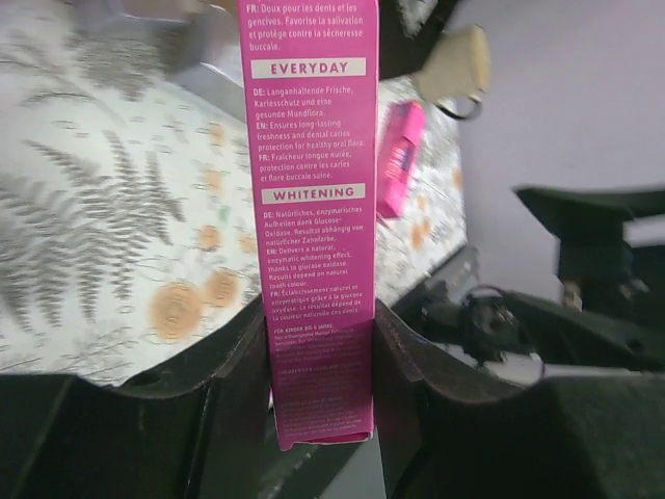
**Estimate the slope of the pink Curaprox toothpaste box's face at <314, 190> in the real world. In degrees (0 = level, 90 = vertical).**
50°

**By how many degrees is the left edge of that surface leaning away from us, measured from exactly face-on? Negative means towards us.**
-5

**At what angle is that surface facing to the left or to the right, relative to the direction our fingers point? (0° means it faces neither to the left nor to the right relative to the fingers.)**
to the right by 8°

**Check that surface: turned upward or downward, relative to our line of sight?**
downward

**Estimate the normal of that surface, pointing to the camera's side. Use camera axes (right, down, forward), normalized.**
(0.13, 0.33, -0.94)

